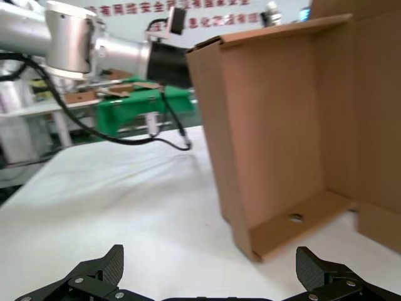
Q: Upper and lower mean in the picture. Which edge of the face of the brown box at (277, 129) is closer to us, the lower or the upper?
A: The upper edge
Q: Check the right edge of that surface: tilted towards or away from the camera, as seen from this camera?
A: Away from the camera
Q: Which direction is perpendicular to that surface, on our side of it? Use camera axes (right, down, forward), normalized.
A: (0.41, 0.19, -0.89)
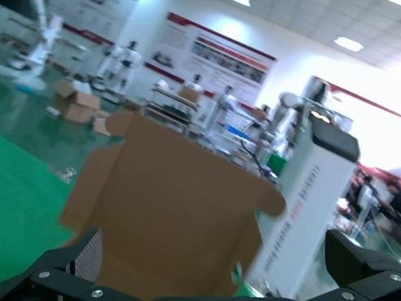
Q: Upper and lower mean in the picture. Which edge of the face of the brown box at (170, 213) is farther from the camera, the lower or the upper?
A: The lower edge
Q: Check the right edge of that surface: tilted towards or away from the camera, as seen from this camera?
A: Towards the camera
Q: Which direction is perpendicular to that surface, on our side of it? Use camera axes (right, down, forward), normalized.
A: (-0.11, 0.13, -0.98)
